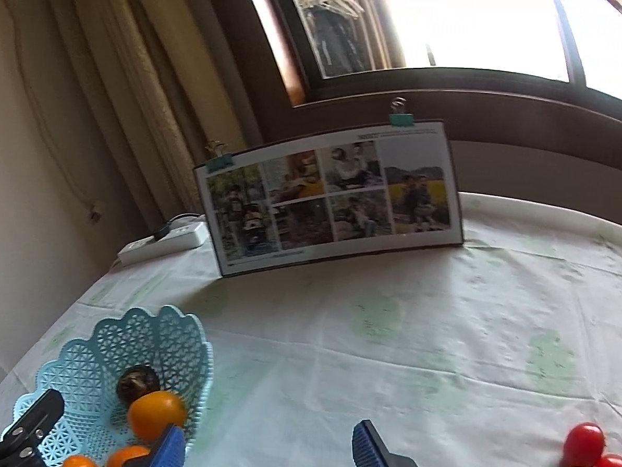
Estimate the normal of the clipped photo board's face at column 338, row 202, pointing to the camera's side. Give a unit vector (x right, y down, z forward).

[-0.13, 0.12, -0.98]

